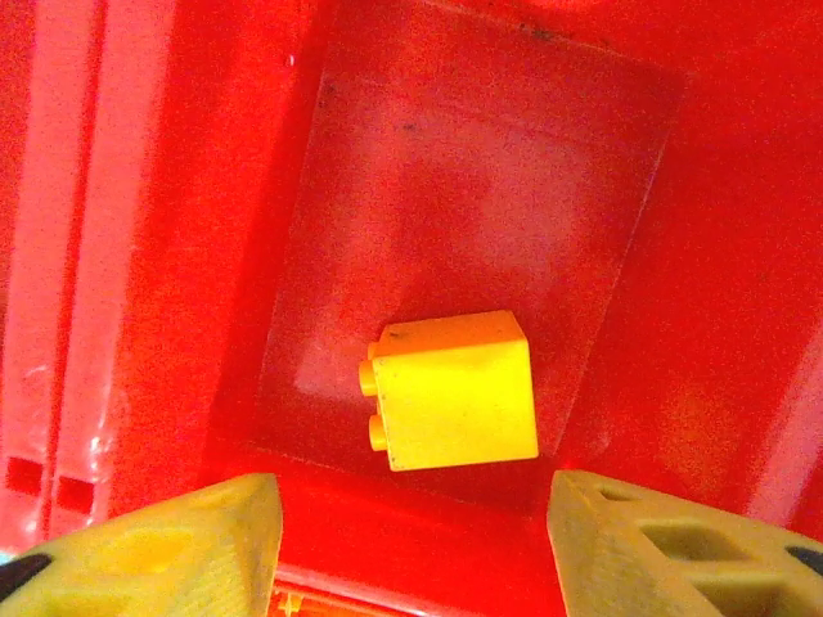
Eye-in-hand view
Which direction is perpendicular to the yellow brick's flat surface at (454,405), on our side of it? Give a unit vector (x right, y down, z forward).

(-0.06, 0.24, -0.97)

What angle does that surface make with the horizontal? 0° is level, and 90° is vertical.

1 deg

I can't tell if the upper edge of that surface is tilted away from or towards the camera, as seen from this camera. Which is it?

towards the camera

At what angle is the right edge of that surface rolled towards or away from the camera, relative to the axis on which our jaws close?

4 deg towards the camera

